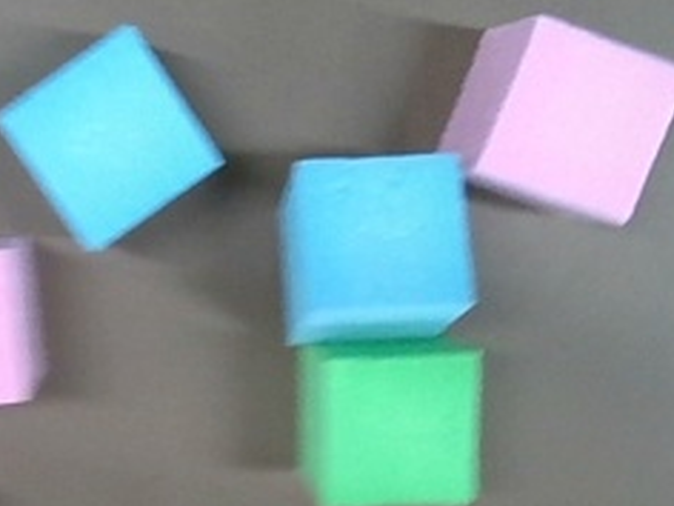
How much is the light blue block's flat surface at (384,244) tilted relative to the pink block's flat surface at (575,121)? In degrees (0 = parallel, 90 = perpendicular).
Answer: 5 degrees
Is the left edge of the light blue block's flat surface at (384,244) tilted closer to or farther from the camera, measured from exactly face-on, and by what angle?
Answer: 12 degrees closer to the camera
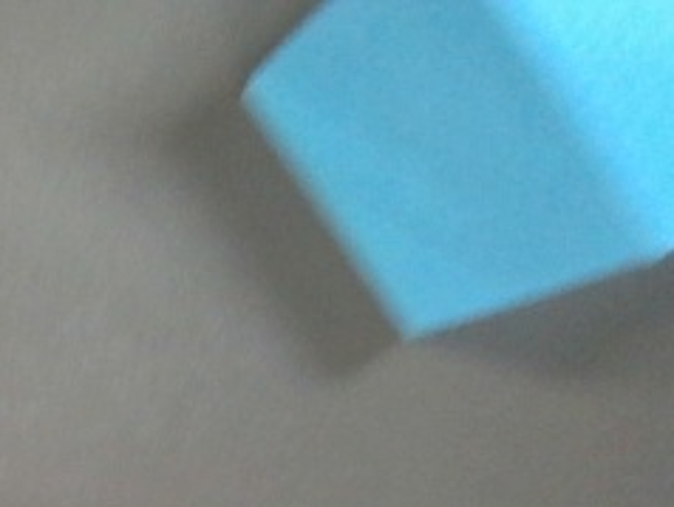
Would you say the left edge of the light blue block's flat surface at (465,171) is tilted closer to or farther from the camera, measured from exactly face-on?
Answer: Farther from the camera
